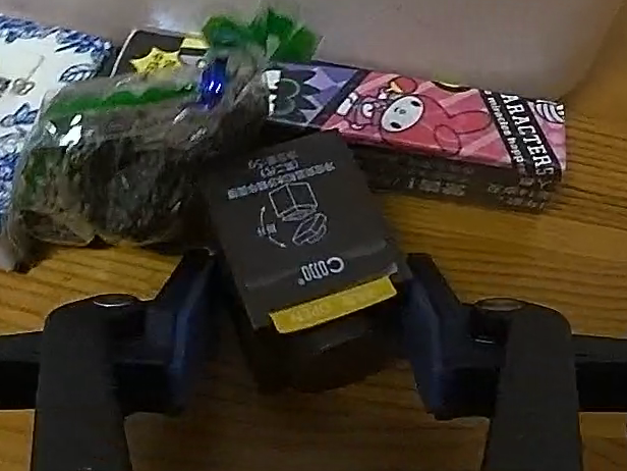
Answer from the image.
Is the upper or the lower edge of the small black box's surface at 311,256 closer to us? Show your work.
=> Normal (right, down, forward): [-0.05, -0.43, -0.90]
Result: lower
